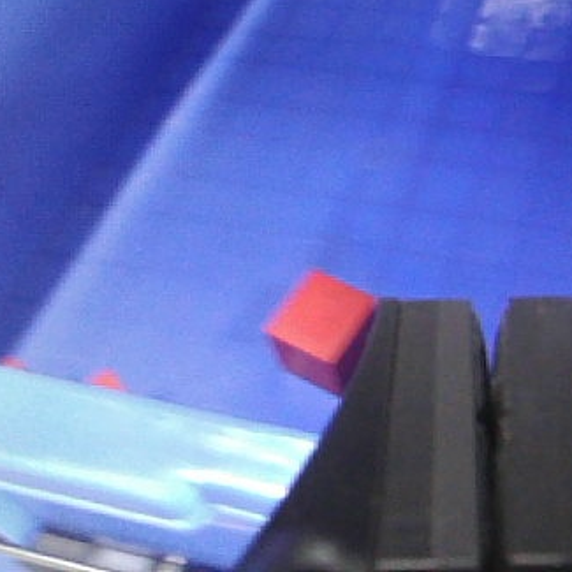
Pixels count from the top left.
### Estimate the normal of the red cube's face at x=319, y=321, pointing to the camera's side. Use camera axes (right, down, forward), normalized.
[-0.19, -0.60, -0.78]

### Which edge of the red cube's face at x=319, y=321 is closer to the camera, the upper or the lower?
the lower edge

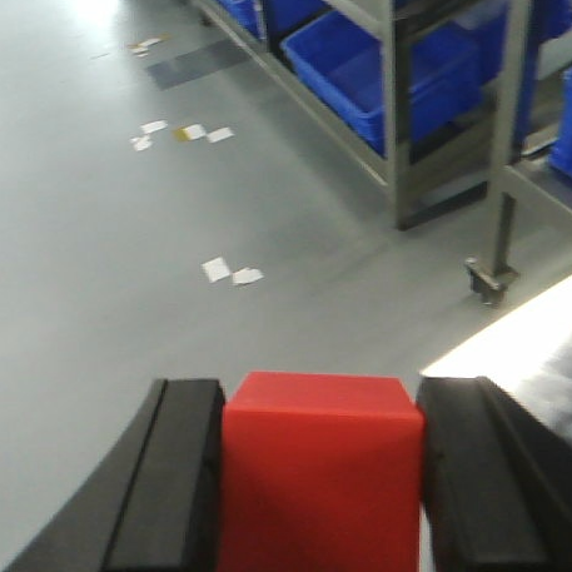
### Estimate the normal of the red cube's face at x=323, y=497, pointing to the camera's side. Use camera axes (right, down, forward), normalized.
[-0.05, 0.27, -0.96]

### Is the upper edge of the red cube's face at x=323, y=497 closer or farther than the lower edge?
closer

